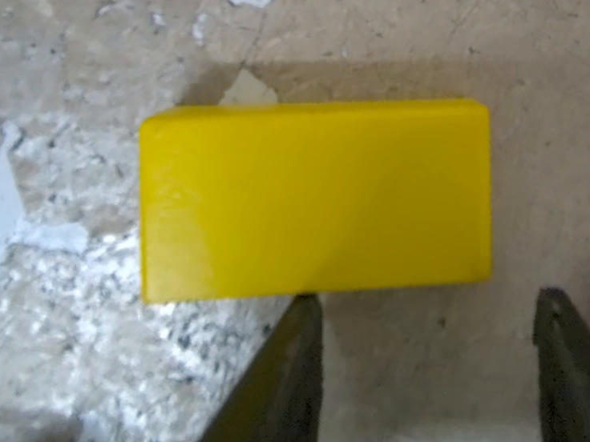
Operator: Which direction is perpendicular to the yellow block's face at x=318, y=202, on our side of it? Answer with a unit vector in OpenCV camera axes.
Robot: (-0.13, 0.30, -0.95)
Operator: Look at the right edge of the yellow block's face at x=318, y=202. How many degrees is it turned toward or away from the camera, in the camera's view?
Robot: 6 degrees toward
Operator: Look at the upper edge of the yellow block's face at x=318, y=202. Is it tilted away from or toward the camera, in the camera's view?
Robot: toward
